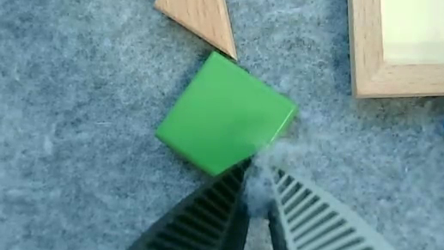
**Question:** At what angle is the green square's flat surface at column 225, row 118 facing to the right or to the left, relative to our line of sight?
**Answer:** 11° left

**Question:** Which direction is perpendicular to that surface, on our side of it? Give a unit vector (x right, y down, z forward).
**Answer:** [-0.19, -0.06, -0.98]

